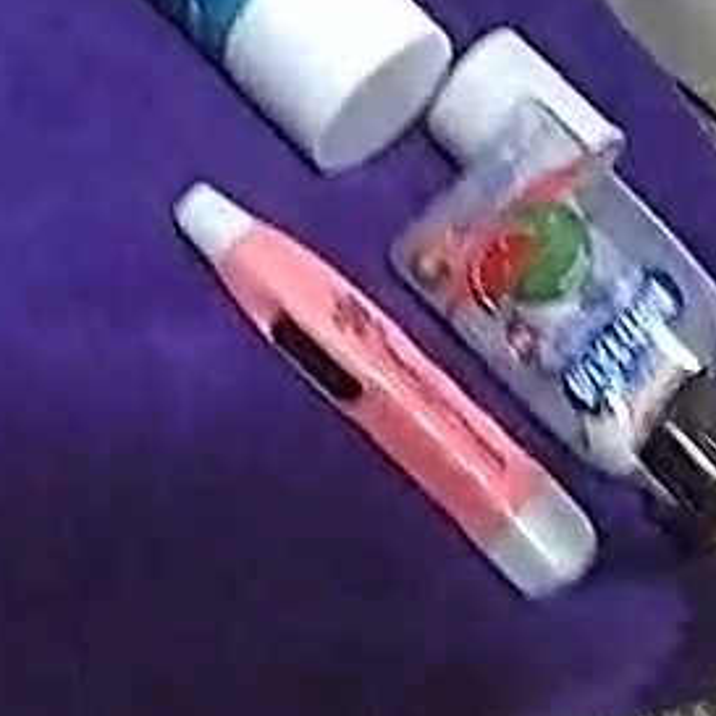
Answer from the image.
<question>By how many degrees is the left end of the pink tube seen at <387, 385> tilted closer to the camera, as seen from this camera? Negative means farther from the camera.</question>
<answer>-3</answer>
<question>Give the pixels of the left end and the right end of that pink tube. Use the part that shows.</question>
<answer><185, 196> and <579, 581></answer>
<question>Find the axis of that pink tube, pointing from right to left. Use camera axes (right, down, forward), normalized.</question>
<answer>x=-0.73, y=-0.68, z=0.07</answer>
